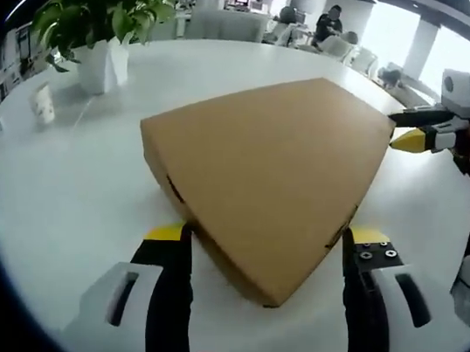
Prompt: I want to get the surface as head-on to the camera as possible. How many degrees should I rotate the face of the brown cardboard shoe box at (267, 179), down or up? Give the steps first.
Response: Normal (right, down, forward): x=0.11, y=-0.59, z=-0.80
Result: Turn it 36° down.

